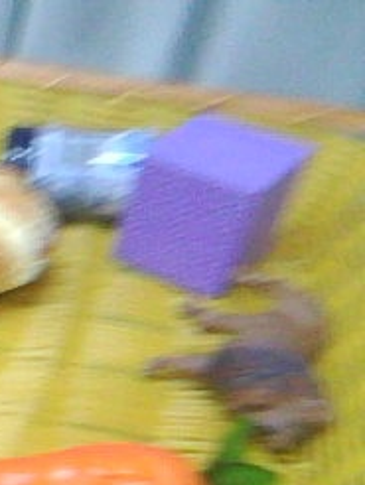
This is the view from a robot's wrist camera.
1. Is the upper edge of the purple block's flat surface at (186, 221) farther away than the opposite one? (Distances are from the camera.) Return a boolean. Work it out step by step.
Normal (right, down, forward): [-0.45, 0.39, -0.80]
Result: False
